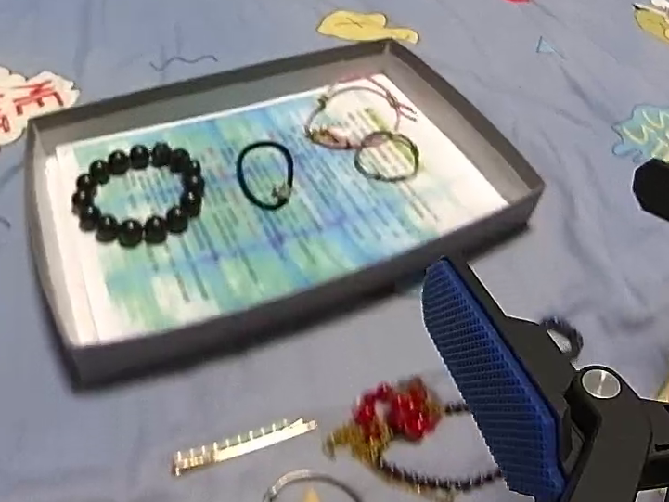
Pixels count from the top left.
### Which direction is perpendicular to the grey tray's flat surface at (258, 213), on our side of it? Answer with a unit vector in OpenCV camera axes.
(0.13, -0.62, -0.77)

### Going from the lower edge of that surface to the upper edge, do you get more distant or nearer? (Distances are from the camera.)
more distant

